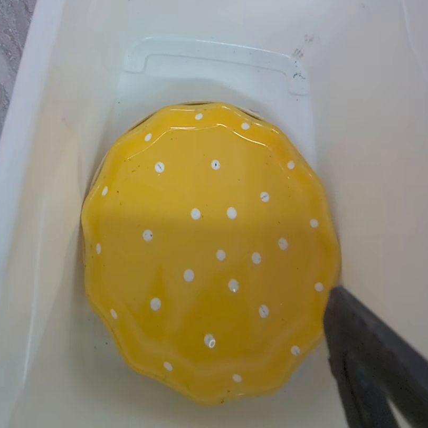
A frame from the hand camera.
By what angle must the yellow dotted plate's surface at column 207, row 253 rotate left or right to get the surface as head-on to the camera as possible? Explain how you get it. Normal (right, down, forward): x=0.13, y=-0.05, z=-0.99
Result: turn it 7 degrees left
